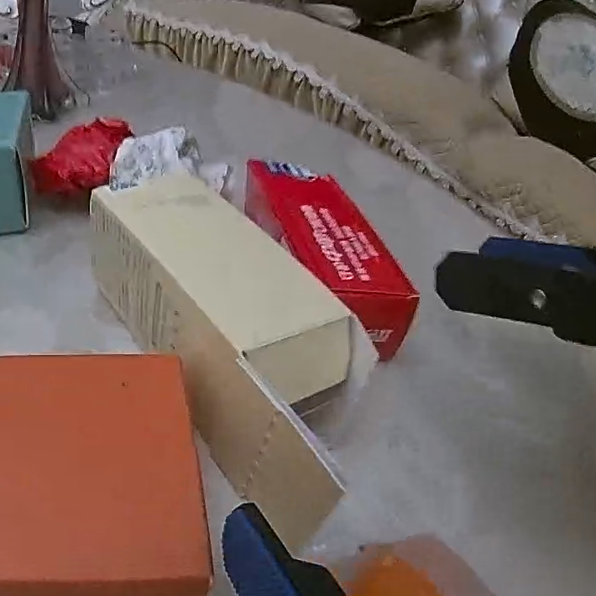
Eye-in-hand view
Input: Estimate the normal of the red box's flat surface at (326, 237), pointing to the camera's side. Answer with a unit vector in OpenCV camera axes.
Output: x=0.30, y=-0.77, z=-0.57
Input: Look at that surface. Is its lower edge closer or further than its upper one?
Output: Closer
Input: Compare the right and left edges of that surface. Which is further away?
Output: The right edge
